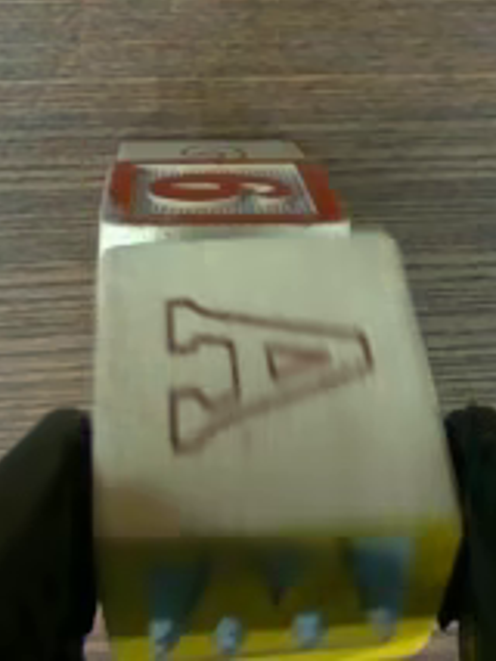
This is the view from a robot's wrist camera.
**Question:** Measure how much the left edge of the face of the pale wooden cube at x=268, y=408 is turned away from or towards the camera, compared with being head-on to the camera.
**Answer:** towards by 1°

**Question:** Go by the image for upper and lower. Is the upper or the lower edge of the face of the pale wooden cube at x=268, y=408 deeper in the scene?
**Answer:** upper

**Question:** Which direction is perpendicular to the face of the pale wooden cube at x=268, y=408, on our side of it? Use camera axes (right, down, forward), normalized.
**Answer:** (0.00, -0.67, -0.74)

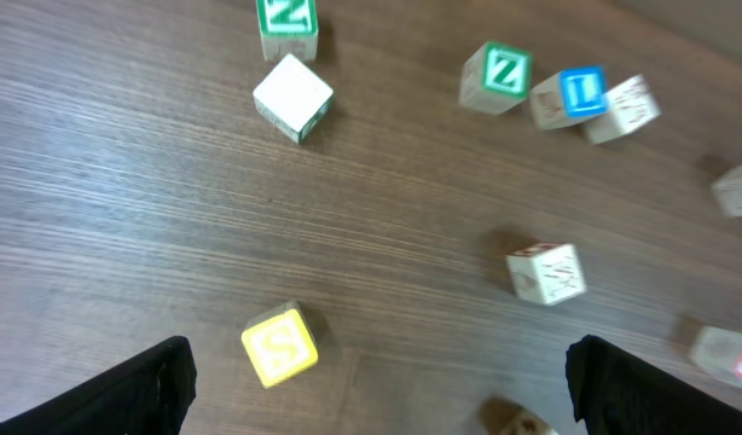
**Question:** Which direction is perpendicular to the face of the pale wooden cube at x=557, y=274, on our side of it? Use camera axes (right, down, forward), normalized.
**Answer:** (0.14, -0.03, -0.99)

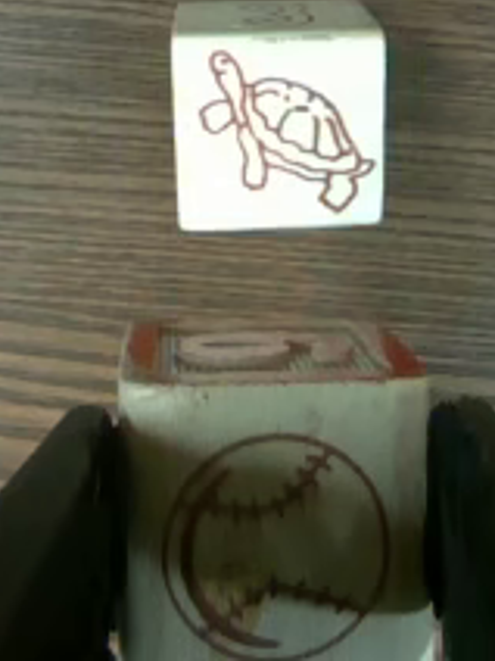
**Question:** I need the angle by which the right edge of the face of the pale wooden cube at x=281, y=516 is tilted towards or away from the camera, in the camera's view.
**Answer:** away by 3°

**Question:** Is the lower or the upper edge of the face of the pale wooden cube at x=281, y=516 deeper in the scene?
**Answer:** lower

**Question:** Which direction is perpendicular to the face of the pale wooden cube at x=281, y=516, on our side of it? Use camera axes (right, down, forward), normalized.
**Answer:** (0.01, 0.24, -0.97)

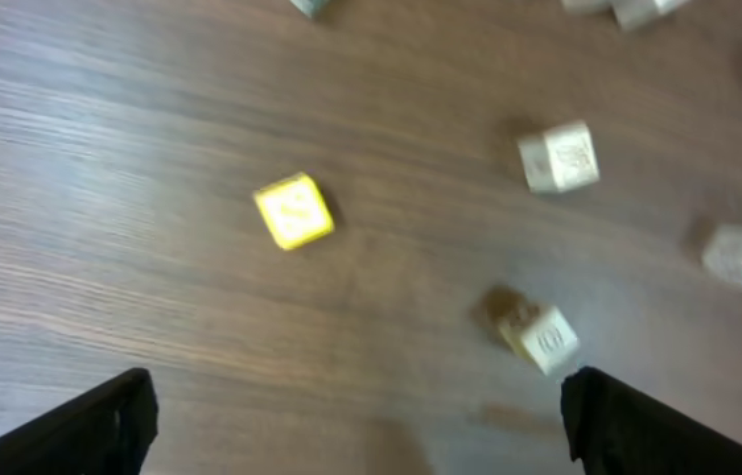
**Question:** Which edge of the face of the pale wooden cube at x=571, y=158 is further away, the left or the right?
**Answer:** right

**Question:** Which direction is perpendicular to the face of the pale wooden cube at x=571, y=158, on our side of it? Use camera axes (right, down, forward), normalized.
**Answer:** (0.15, 0.11, -0.98)

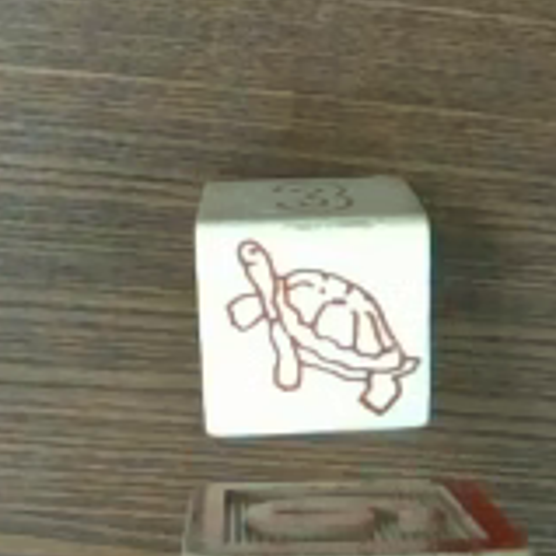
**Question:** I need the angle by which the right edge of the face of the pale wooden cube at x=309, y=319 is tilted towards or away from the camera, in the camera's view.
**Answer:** away by 1°

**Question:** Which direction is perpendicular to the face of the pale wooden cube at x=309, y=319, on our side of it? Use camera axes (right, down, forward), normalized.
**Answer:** (0.00, 0.25, -0.97)

